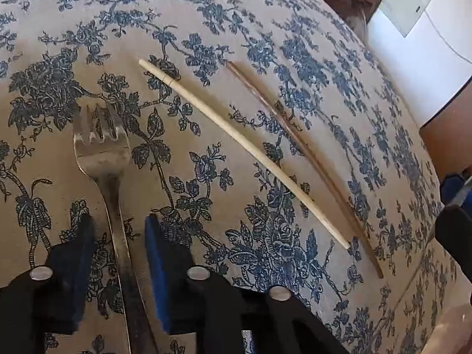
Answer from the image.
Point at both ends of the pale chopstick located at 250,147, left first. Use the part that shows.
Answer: 139,60 and 348,247
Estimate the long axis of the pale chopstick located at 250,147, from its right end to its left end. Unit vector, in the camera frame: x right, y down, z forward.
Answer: [-0.75, -0.66, -0.09]
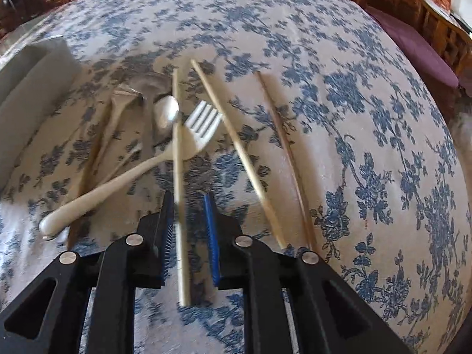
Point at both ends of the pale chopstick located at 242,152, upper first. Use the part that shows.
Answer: 192,59 and 284,248
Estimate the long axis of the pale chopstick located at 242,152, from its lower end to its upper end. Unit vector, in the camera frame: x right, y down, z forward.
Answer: [-0.37, -0.84, 0.39]
